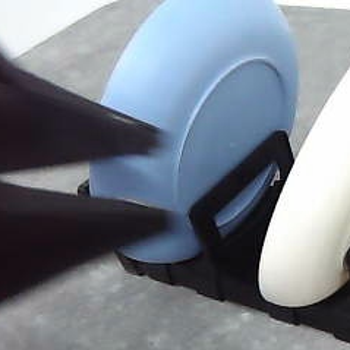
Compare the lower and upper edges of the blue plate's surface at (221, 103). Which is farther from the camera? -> Lower
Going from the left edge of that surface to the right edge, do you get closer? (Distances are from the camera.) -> No
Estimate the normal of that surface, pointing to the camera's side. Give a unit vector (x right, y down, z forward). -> (0.74, 0.43, -0.52)
